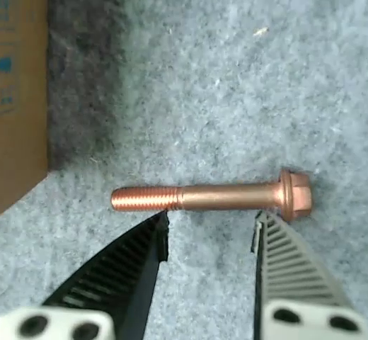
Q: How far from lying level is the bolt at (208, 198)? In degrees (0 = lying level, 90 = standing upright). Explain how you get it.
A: Ends: right (311, 195); left (110, 200)
Axis, left to right (right, down, forward): [0.98, -0.04, -0.20]
Up: [-0.13, 0.39, -0.91]
Result: 2 degrees
